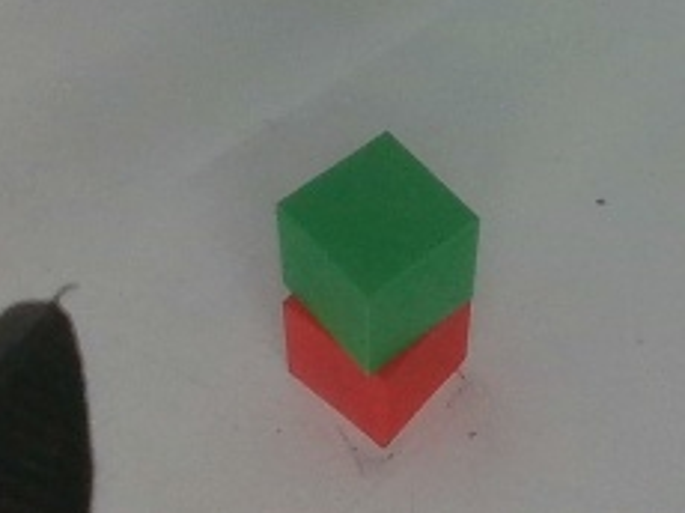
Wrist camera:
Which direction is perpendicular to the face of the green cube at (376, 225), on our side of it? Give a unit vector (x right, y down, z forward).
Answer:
x=0.01, y=-0.52, z=-0.85
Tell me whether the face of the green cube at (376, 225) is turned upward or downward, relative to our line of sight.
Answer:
Up.
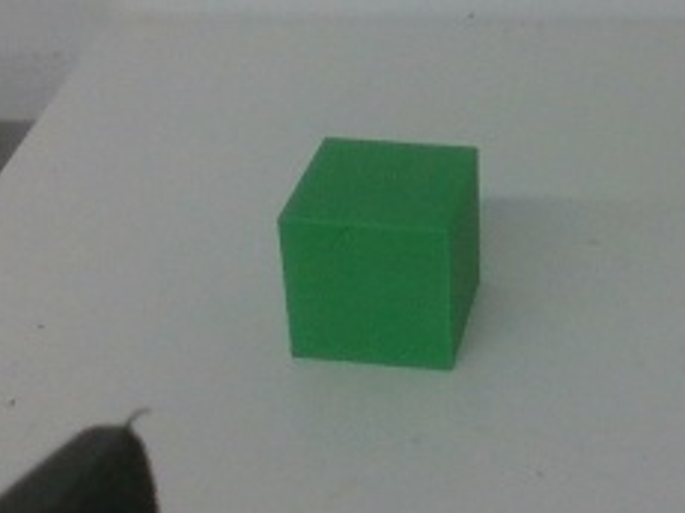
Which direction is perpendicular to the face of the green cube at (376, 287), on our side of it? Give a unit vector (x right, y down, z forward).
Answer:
x=-0.22, y=0.55, z=-0.80
